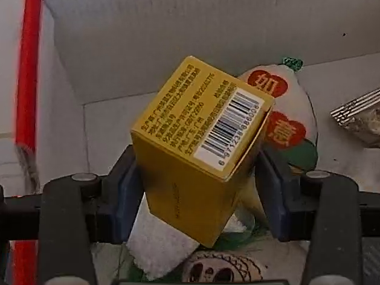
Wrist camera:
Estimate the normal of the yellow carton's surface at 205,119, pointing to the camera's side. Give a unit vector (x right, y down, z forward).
x=0.07, y=-0.44, z=-0.90

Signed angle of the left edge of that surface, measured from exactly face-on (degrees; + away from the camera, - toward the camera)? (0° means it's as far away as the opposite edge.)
-6

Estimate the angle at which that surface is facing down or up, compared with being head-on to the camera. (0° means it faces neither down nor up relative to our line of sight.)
Up by 29 degrees

